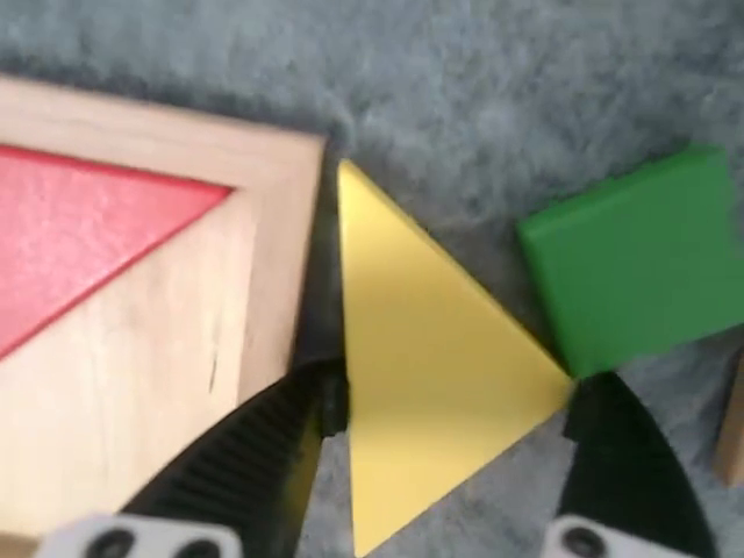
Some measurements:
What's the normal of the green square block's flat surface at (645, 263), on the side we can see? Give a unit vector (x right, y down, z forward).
[-0.03, 0.38, -0.92]
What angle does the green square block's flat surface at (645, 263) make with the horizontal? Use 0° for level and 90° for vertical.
3 deg.
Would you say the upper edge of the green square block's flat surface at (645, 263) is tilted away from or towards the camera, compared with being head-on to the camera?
Towards.
